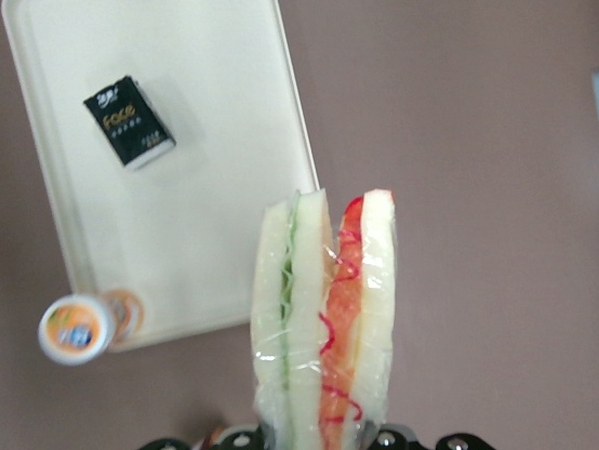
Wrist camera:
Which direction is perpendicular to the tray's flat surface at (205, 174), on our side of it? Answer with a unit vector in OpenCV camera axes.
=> x=-0.04, y=-0.06, z=-1.00
